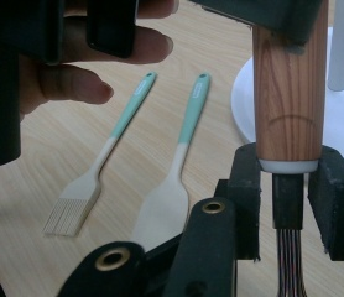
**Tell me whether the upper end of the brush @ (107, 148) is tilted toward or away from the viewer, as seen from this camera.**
Away from the viewer.

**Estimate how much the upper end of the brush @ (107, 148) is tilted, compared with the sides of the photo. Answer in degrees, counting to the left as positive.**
-31

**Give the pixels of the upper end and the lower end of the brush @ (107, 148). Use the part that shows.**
(152, 73) and (55, 236)

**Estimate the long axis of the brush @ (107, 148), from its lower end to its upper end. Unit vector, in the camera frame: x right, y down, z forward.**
[0.32, -0.80, 0.51]

